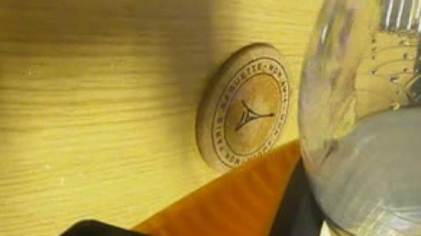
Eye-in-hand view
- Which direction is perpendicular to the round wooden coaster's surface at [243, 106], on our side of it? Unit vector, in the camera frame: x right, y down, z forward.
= (0.71, 0.20, -0.67)
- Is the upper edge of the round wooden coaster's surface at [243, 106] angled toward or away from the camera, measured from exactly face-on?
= toward
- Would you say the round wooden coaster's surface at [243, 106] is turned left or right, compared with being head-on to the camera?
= right
